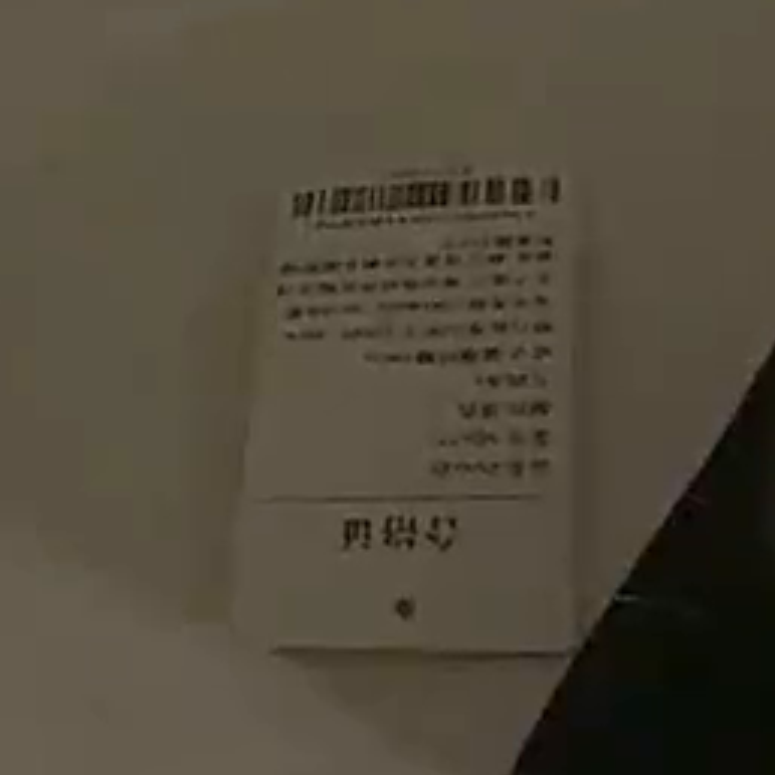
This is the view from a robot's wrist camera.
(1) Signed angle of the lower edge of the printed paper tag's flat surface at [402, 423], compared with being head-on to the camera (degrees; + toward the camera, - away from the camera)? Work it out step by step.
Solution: Normal (right, down, forward): (-0.16, -0.67, -0.73)
Result: 42
